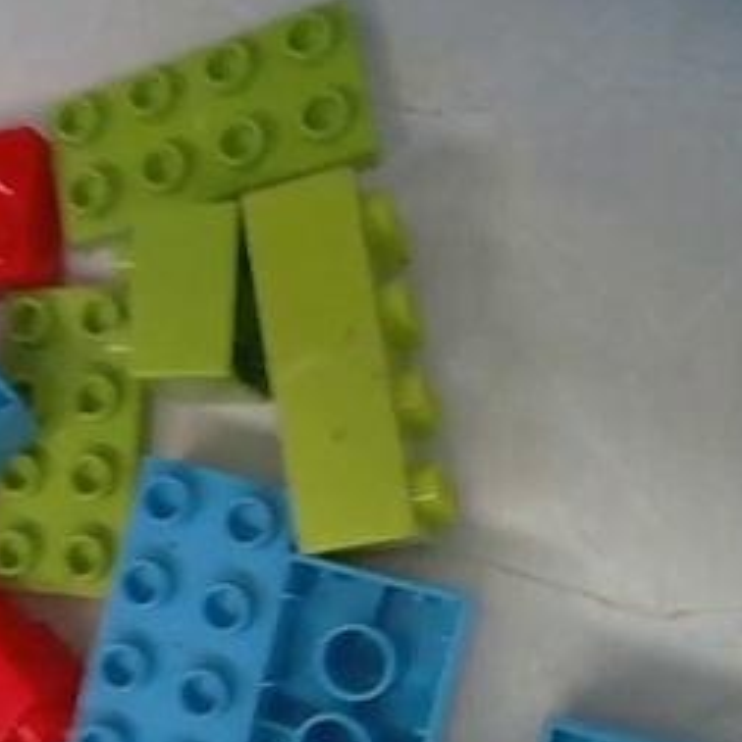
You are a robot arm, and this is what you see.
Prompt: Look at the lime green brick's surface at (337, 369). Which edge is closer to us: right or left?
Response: Right.

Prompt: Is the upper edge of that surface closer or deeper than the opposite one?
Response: Deeper.

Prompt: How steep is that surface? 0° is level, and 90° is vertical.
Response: 0°.

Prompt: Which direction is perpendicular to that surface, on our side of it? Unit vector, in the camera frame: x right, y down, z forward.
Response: x=-0.16, y=-0.18, z=-0.97

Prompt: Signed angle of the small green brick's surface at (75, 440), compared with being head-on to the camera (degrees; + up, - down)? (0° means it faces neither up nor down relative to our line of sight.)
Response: 9

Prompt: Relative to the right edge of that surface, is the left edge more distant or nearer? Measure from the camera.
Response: More distant.

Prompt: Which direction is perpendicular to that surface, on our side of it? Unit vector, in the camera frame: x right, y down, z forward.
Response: x=-0.12, y=-0.19, z=-0.97

